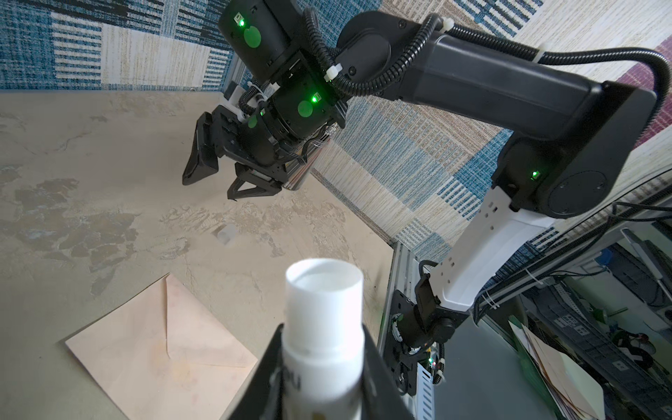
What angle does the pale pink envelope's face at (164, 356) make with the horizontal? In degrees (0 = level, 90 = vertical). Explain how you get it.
Normal (right, down, forward): x=0.57, y=-0.64, z=-0.51
Up: x=0.56, y=-0.65, z=-0.51
Result: 1°
